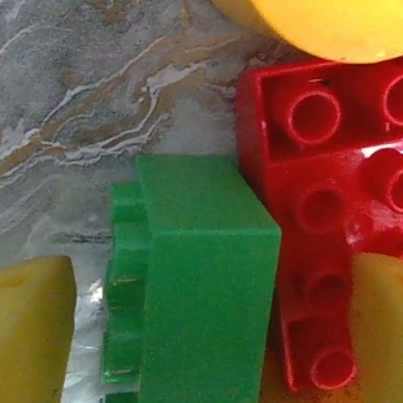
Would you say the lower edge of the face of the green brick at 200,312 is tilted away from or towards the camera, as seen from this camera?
away from the camera
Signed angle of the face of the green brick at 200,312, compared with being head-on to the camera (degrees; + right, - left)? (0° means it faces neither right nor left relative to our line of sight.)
13
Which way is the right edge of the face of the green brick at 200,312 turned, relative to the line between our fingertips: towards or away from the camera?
away from the camera
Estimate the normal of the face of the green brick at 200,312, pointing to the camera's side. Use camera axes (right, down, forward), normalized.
x=0.18, y=0.42, z=-0.89
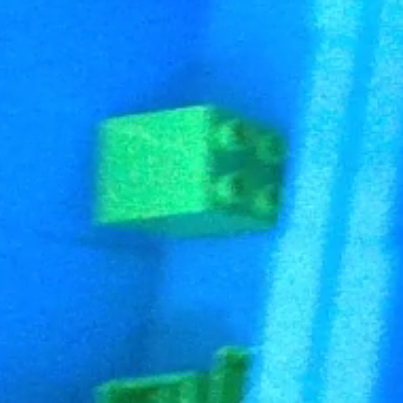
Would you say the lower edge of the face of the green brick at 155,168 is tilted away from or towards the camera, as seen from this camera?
towards the camera
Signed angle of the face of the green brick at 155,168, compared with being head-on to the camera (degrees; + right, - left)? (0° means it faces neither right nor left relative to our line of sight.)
-45
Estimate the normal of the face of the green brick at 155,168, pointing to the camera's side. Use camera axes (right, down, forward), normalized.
x=-0.67, y=-0.12, z=-0.74
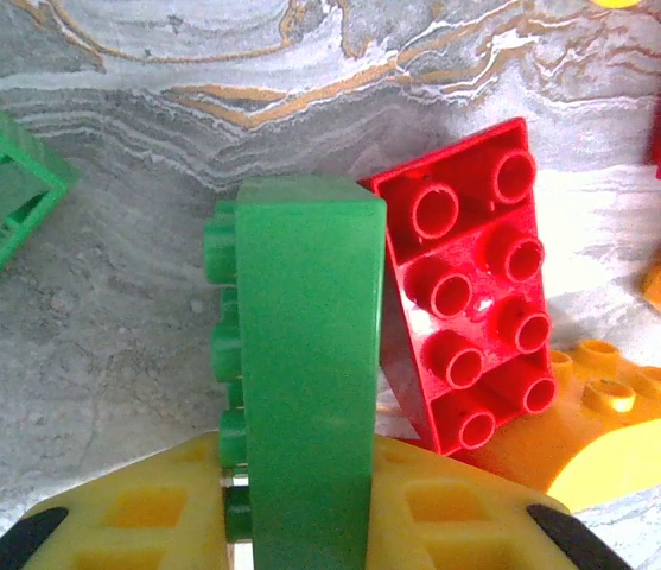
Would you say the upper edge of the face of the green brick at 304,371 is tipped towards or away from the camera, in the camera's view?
towards the camera
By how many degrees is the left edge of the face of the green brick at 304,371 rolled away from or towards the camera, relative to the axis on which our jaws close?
4 deg towards the camera
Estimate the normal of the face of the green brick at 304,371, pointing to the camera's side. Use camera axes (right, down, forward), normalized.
x=0.14, y=0.32, z=-0.94
